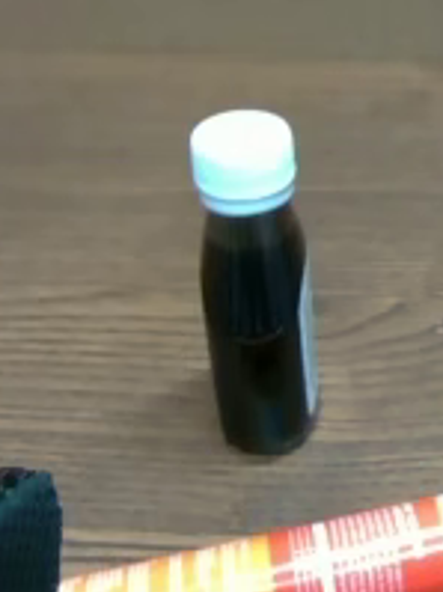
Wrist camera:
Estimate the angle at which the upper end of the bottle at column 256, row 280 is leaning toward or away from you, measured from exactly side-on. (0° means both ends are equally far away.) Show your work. Ends: upper column 241, row 110; lower column 272, row 454
Axis, lower to upper (right, down, forward): x=-0.10, y=-0.87, z=-0.49
Result: toward by 29 degrees
